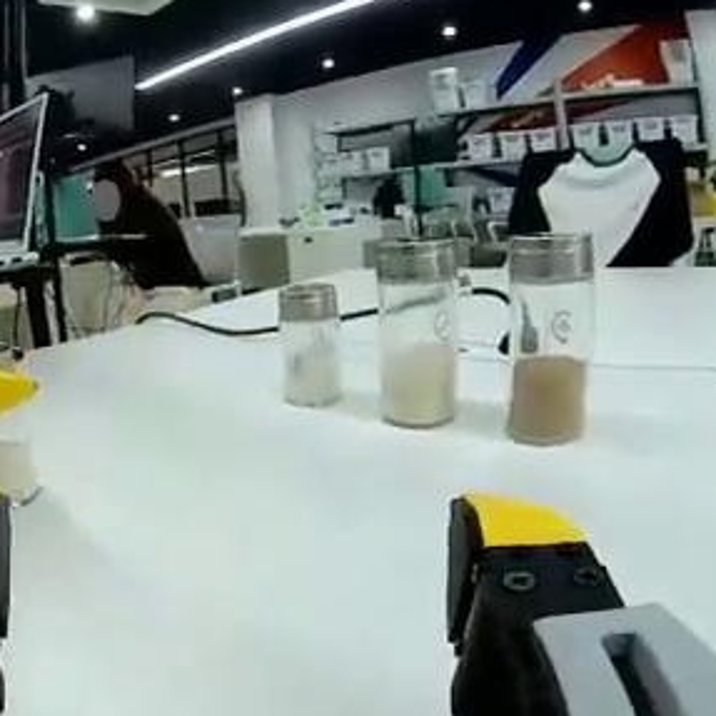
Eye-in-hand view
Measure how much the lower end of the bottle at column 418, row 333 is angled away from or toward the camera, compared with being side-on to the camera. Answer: Away by 13 deg
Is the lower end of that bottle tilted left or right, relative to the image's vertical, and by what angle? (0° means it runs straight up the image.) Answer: Right by 2 deg
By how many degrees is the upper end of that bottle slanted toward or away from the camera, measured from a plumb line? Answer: Away by 1 deg
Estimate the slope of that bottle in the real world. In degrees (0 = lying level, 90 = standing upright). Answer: 89 deg
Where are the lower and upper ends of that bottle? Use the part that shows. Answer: column 419, row 427 and column 413, row 239
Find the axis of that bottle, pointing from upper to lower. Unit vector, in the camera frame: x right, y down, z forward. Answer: x=0.05, y=0.97, z=0.25
